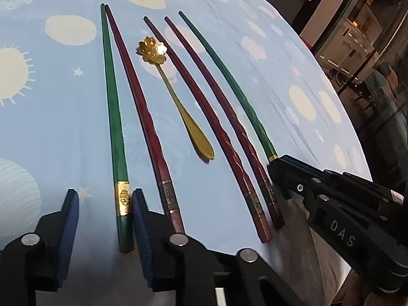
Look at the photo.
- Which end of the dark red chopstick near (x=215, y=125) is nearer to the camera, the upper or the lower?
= Lower.
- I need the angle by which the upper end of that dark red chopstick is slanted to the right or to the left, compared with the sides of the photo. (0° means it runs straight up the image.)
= Left by 29 degrees.
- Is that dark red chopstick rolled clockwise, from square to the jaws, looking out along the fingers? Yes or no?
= No.
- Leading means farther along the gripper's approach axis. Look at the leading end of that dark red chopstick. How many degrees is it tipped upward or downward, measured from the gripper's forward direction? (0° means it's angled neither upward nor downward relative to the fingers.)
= Up by 46 degrees.
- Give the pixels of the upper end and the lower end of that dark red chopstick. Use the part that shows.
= (x=144, y=17) and (x=267, y=242)
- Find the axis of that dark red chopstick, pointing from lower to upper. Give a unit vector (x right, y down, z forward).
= (-0.43, -0.87, 0.24)
